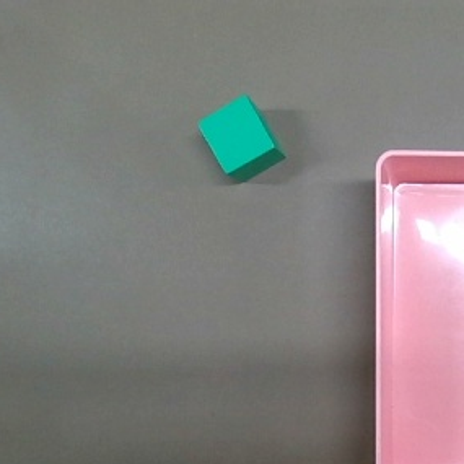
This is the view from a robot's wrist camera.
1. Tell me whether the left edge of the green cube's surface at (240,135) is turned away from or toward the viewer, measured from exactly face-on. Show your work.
Normal (right, down, forward): (-0.27, -0.02, -0.96)
Result: away from the viewer
